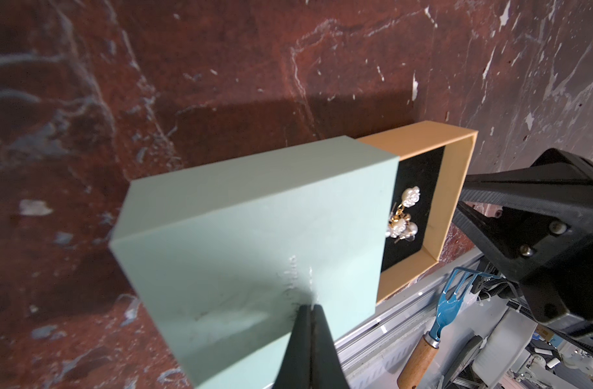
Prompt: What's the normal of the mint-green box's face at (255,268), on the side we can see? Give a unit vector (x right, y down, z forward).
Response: [0.44, 0.40, -0.81]

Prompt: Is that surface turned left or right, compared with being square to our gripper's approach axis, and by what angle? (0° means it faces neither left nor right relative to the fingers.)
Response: 29 degrees right

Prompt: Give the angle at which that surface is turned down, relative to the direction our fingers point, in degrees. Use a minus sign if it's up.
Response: 0

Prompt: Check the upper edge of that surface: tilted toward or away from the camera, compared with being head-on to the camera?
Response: Toward the camera

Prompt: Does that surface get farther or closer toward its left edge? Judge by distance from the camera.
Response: Closer

